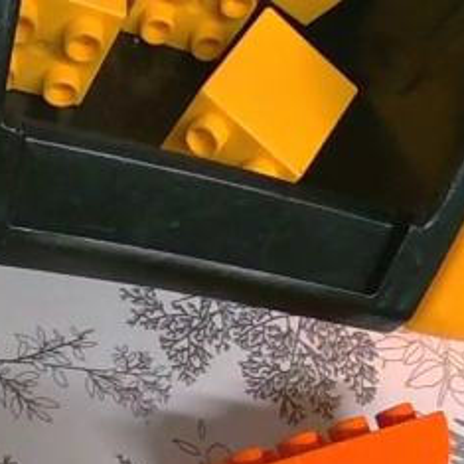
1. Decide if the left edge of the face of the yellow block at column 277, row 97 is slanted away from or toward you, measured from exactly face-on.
toward me
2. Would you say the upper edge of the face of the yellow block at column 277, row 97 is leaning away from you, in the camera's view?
yep
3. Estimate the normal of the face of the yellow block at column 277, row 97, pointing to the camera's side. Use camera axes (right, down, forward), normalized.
[0.48, -0.47, -0.74]
